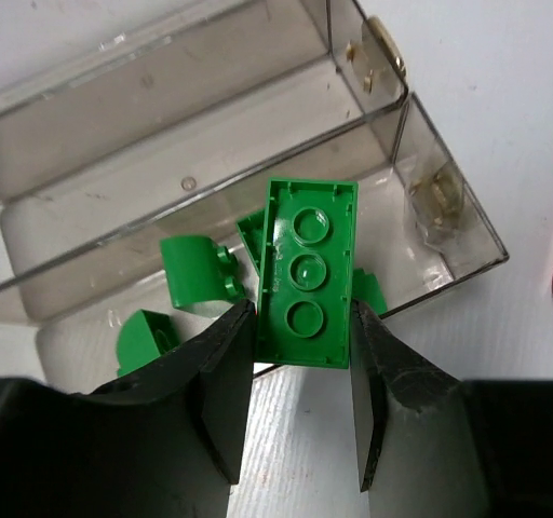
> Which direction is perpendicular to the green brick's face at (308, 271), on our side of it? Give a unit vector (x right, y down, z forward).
[-0.08, -0.20, -0.98]
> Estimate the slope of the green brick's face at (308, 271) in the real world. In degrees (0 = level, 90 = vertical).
4 degrees
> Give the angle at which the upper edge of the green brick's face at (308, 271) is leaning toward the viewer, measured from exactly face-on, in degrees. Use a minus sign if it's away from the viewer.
-10
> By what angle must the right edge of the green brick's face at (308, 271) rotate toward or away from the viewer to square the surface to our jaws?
Turn it toward the viewer by 1 degree
